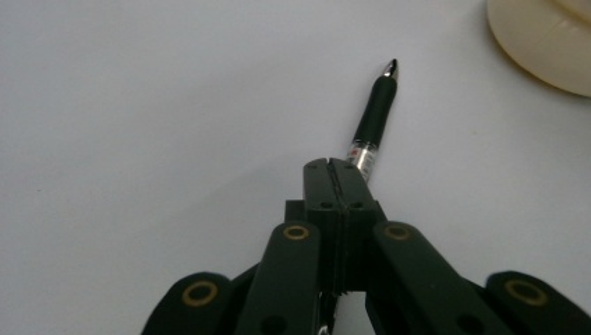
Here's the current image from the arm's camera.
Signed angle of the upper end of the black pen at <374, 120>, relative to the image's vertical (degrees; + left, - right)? -19
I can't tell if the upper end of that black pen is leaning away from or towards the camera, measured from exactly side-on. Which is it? away
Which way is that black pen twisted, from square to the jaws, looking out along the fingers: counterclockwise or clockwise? clockwise
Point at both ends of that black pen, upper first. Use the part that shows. <394, 59> and <354, 177>
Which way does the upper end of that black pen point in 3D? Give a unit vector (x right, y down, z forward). x=0.37, y=-0.84, z=0.40
